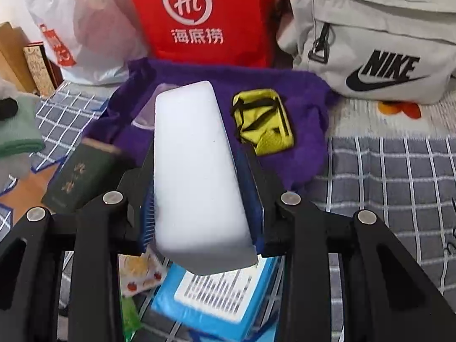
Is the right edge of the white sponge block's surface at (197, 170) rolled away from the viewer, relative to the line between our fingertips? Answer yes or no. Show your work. Normal (right, down, forward): x=-0.13, y=-0.53, z=-0.84
Line between the fingertips: x=0.99, y=-0.01, z=0.10
Result: No.
